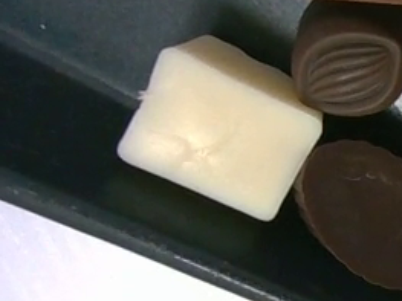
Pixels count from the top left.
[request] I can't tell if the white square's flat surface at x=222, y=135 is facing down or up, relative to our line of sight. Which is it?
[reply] Down
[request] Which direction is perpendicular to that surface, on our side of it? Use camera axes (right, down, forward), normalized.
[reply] x=-0.29, y=0.44, z=-0.85
